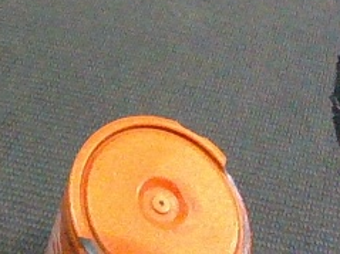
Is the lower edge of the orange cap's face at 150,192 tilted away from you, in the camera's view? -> No.
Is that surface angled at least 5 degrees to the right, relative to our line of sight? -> Yes.
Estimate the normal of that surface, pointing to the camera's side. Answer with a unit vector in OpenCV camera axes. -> x=0.29, y=-0.45, z=-0.84
